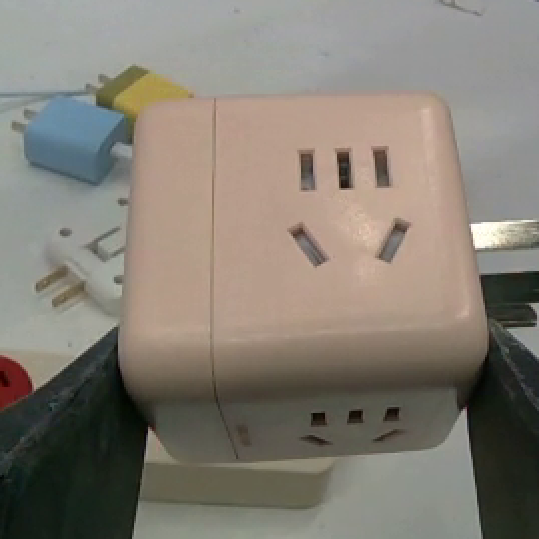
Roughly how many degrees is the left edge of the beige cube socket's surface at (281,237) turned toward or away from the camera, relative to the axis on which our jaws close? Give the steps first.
Normal (right, down, forward): [-0.06, -0.44, -0.89]
Line between the fingertips: [0.99, 0.01, -0.10]
Result: Toward by 1 deg
